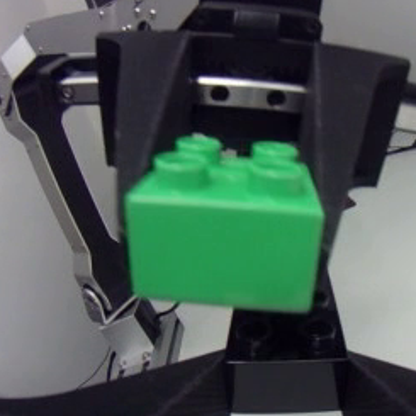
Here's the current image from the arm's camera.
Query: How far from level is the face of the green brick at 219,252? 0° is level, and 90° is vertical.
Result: 88 deg.
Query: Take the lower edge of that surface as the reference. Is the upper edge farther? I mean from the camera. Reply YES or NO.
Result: NO
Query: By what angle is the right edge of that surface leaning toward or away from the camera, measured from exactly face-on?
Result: 8 deg toward the camera.
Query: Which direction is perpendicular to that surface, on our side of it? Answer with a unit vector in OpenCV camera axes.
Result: [-0.15, 0.35, -0.93]
